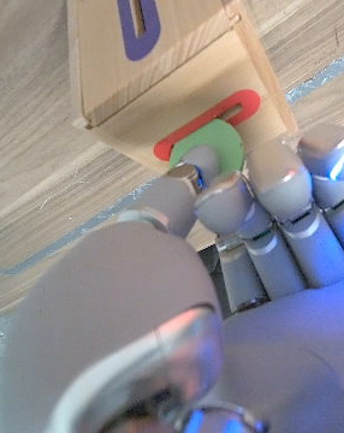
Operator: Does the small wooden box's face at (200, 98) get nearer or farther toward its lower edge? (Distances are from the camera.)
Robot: farther
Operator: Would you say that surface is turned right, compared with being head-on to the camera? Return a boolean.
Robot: true
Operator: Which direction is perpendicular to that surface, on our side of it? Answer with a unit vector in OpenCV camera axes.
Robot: [0.14, 0.88, -0.46]
